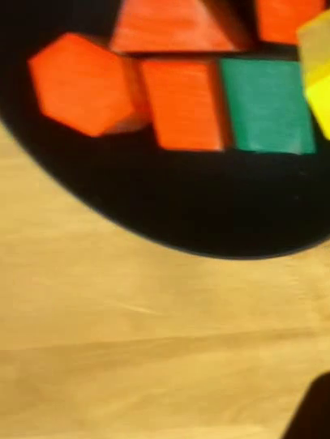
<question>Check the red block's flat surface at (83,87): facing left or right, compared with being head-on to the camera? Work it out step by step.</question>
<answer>Normal (right, down, forward): [-0.34, 0.23, -0.91]
Result: left</answer>
